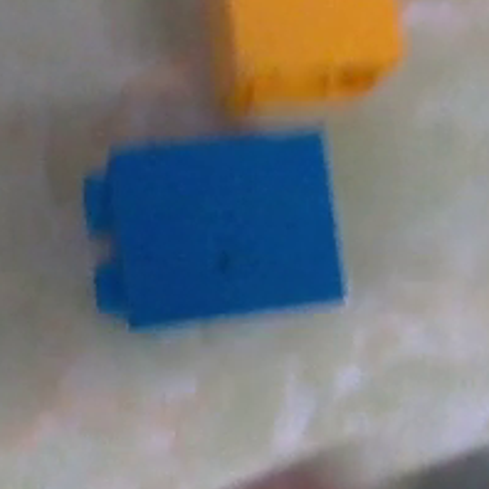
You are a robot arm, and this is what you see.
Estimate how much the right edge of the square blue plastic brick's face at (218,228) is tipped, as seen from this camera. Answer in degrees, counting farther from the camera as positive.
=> 7
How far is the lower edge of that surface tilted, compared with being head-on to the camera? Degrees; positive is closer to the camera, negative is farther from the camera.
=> 6
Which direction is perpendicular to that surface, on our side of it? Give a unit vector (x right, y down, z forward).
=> x=0.14, y=-0.08, z=-0.99
